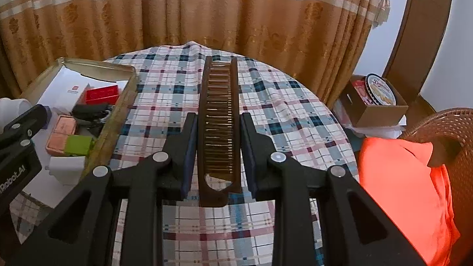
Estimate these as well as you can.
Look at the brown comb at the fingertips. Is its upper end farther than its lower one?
yes
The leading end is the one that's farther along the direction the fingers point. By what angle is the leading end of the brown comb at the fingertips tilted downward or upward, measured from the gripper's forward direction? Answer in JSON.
{"direction": "up", "degrees": 40}
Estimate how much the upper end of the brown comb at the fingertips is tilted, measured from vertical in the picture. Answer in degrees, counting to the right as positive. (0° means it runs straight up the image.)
1
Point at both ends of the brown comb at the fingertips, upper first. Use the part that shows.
(x=221, y=56) and (x=217, y=207)
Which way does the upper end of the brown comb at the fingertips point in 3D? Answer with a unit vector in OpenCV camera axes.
(-0.01, -0.96, 0.28)
